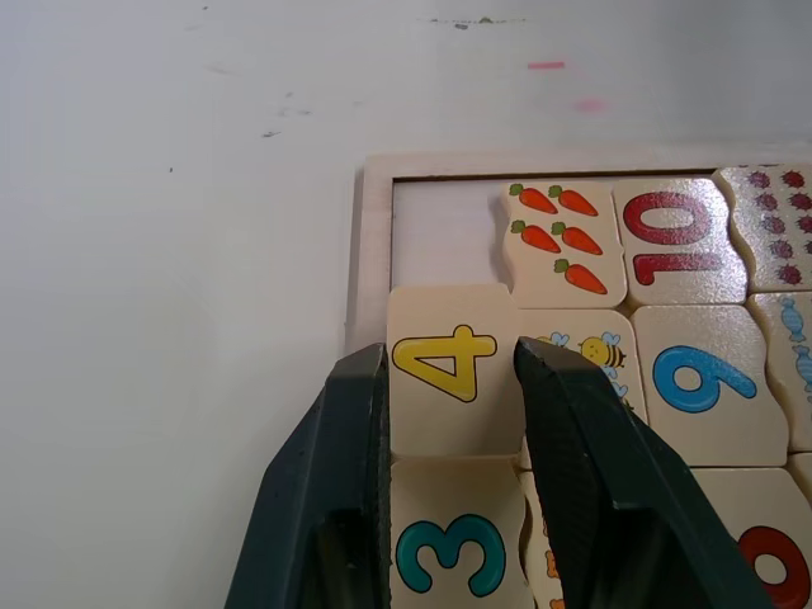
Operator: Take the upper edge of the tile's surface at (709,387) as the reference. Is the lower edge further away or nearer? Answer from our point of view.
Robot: nearer
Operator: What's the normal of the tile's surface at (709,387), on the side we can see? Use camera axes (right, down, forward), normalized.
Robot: x=-0.07, y=-0.39, z=-0.92
